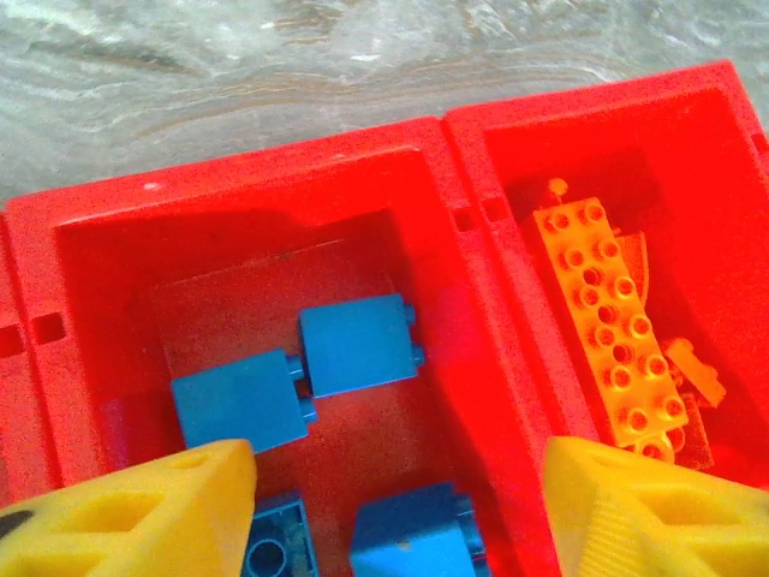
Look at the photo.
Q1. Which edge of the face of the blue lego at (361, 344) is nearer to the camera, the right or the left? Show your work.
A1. Normal (right, down, forward): x=0.19, y=-0.19, z=-0.96
Result: left

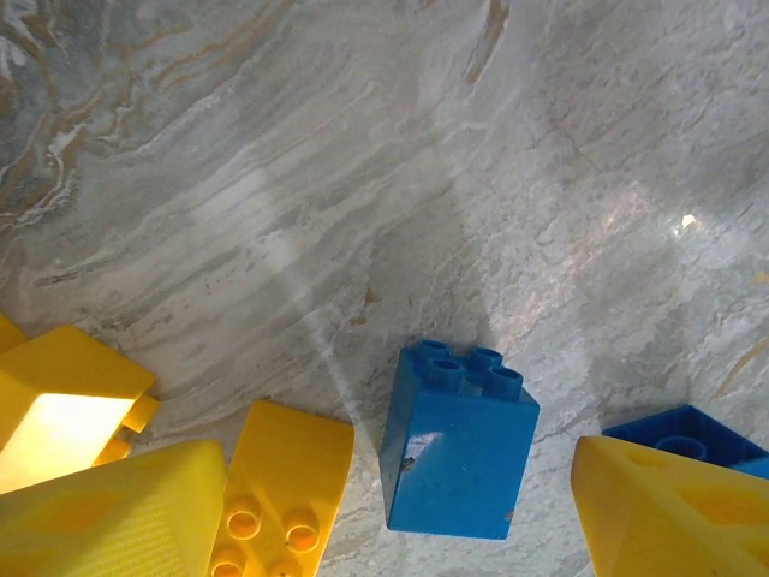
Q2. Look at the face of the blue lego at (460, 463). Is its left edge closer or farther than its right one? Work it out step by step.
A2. Normal (right, down, forward): x=0.09, y=0.20, z=-0.98
Result: closer

